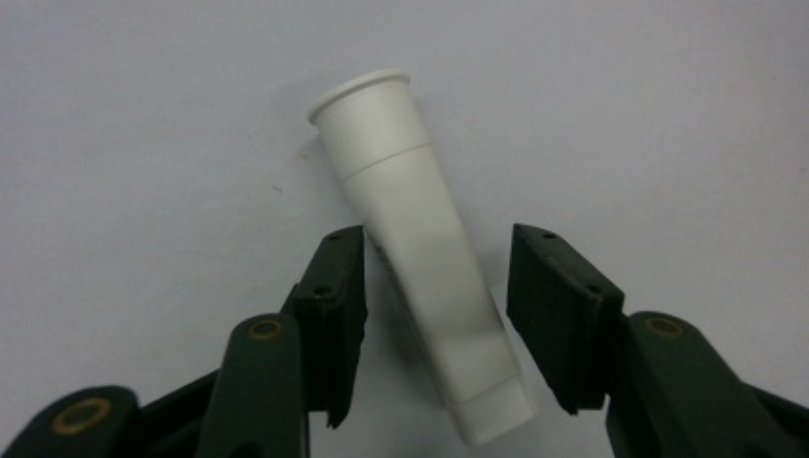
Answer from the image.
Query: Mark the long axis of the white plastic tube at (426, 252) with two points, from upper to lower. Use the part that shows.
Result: (354, 80) and (502, 435)
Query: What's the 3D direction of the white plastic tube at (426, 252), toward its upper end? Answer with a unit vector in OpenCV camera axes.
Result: x=-0.39, y=-0.92, z=-0.04
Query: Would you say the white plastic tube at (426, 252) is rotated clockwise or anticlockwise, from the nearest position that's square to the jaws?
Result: anticlockwise
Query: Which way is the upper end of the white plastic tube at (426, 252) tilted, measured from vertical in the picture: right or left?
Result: left
